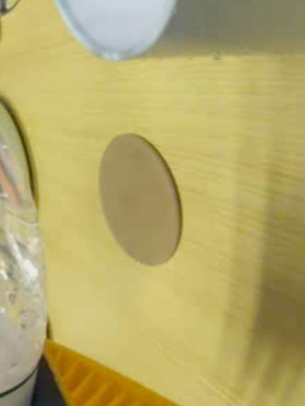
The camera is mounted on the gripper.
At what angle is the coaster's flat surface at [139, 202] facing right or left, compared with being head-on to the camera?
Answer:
58 degrees left
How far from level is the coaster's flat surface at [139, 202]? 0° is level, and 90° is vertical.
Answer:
1 degree
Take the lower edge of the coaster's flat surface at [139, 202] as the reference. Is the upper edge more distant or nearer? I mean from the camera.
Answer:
nearer
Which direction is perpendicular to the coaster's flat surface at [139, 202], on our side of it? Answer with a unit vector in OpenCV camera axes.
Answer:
(-0.81, 0.23, -0.54)
